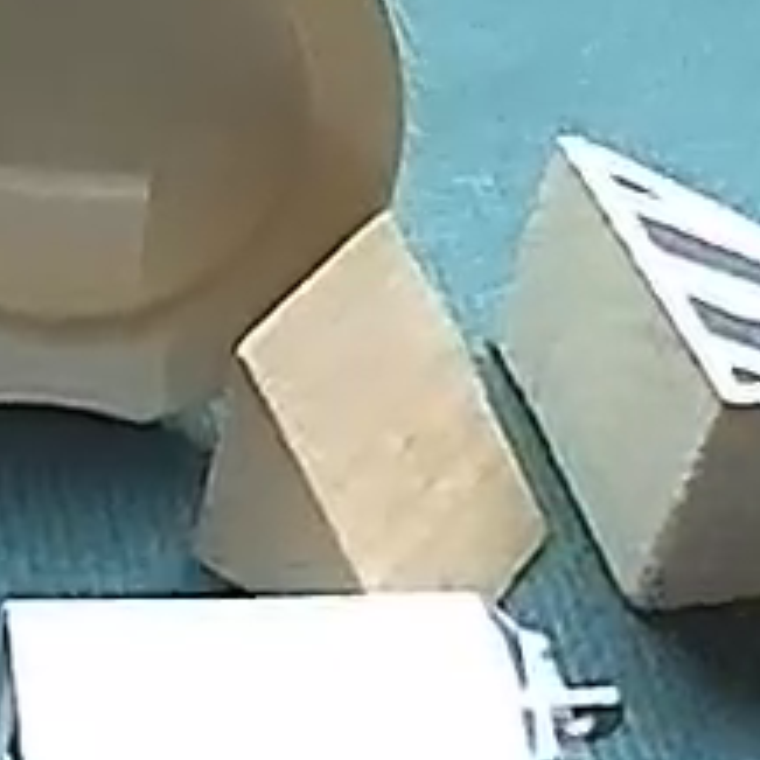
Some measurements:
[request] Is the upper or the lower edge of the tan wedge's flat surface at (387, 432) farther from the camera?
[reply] Upper
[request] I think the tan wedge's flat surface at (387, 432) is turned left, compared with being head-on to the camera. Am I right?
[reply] No
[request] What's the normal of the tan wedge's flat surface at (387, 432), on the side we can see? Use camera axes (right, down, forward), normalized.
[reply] x=0.76, y=-0.19, z=-0.62
